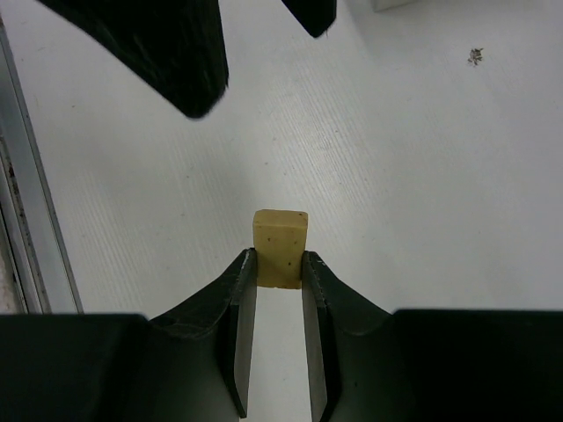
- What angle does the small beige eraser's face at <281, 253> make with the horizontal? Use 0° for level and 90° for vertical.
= 45 deg
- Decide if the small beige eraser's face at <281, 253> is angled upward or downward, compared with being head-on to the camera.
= downward
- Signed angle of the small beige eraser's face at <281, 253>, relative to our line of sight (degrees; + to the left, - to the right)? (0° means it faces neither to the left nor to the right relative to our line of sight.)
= 9
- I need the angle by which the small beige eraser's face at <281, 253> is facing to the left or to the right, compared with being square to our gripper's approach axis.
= to the left by 7 deg
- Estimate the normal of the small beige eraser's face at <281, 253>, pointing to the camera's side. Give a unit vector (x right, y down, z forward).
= x=-0.12, y=0.54, z=-0.83
